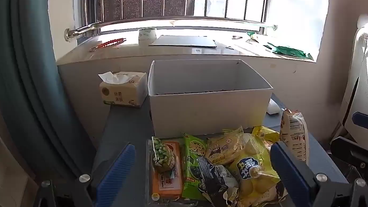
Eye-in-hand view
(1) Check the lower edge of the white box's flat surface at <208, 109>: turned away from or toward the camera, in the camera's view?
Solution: away from the camera
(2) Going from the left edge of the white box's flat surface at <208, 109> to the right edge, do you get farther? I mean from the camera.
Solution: yes
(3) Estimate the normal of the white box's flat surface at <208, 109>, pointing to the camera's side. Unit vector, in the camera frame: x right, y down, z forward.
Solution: (0.15, 0.52, -0.84)
